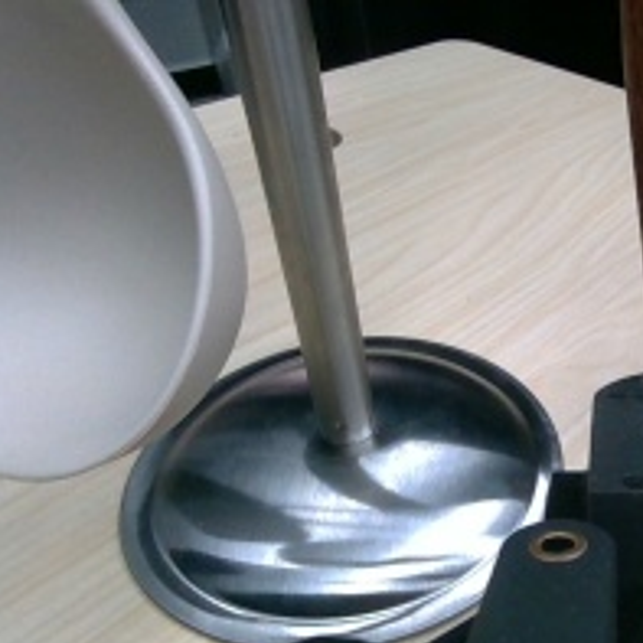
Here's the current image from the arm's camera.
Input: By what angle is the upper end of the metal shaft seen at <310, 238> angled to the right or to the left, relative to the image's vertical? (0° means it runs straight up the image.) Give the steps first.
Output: Ends: upper <265, 0>; lower <351, 444>
Result: 11° left
